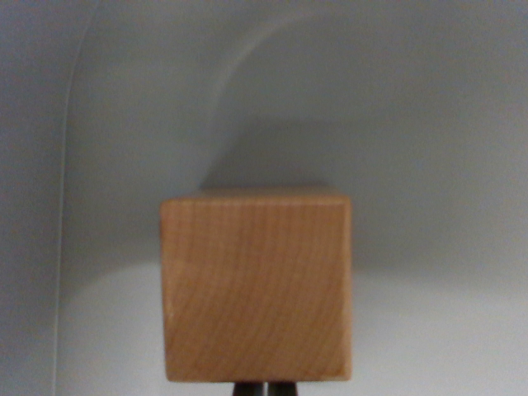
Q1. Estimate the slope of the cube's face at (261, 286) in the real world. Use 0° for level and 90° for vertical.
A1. 0°

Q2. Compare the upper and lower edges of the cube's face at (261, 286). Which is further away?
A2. lower

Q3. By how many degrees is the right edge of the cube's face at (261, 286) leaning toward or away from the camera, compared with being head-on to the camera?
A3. 3° toward

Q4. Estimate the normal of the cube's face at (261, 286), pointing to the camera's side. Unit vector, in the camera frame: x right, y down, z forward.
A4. (-0.04, 0.08, -1.00)

